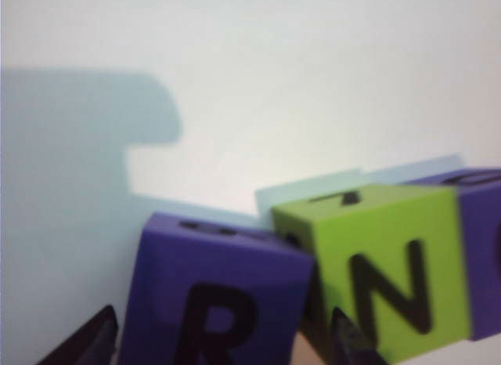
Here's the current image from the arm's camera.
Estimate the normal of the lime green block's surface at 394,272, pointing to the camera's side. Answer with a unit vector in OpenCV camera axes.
[0.19, 0.07, -0.98]
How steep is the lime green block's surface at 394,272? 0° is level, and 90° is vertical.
1 degree
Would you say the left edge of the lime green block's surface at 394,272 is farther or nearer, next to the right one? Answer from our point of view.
nearer
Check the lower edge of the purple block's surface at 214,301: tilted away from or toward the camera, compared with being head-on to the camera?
away from the camera
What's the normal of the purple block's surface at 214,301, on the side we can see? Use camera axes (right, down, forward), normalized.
[0.17, 0.08, -0.98]
